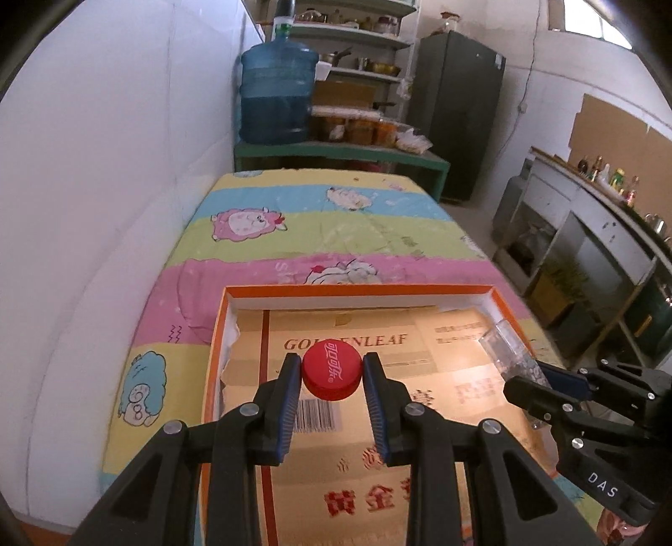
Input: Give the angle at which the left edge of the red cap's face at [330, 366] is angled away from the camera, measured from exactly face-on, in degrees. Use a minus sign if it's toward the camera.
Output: -1
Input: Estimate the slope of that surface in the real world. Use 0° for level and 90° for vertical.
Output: 6 deg.
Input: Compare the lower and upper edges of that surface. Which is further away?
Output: The upper edge.
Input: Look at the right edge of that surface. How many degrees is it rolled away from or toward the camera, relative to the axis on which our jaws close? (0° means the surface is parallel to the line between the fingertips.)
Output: 0 deg.
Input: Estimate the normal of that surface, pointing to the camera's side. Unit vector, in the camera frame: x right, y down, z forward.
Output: (0.03, -0.73, -0.68)
